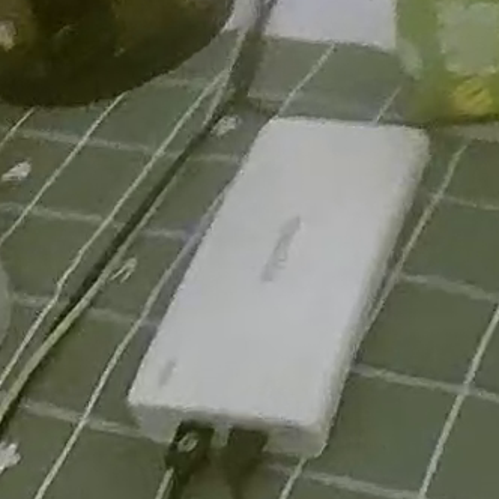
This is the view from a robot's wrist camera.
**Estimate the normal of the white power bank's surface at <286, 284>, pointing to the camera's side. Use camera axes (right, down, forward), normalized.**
x=-0.18, y=-0.70, z=-0.69

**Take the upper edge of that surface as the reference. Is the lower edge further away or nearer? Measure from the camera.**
Nearer.

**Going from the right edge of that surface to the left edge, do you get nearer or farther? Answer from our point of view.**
Farther.

